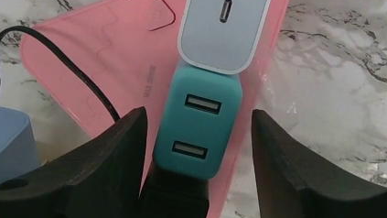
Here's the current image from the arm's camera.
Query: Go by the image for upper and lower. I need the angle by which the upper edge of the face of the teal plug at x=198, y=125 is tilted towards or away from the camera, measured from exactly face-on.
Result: towards by 20 deg
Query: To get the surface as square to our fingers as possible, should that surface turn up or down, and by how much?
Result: turn it down by 39 deg
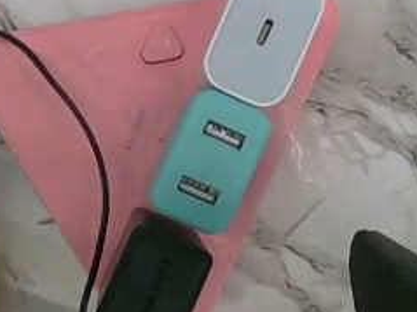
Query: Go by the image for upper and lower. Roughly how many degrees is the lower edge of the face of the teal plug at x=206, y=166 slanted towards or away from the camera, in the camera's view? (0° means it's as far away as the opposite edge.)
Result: away by 1 deg
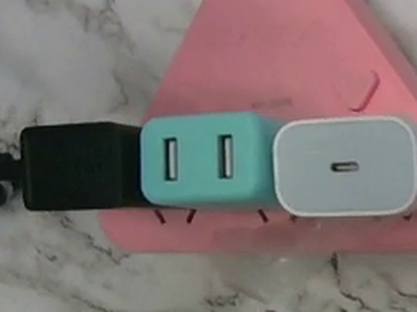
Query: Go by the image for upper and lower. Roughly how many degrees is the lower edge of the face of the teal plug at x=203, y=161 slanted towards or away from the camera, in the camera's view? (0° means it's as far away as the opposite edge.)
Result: towards by 7 deg
